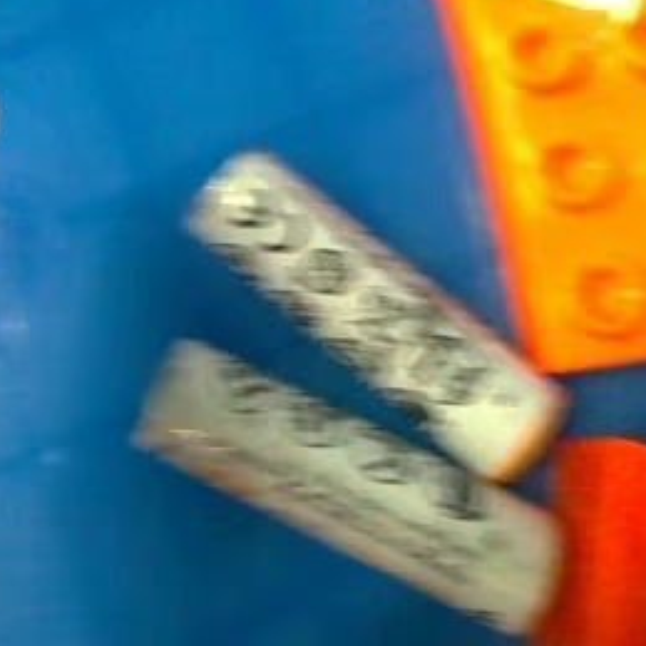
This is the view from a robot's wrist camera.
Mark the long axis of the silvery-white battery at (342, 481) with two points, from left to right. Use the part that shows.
(152, 387) and (556, 587)
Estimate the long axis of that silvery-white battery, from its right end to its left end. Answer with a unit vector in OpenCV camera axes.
(-0.91, -0.41, -0.05)
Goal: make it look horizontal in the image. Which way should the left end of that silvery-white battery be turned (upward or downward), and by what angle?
Turn it down by 26 degrees
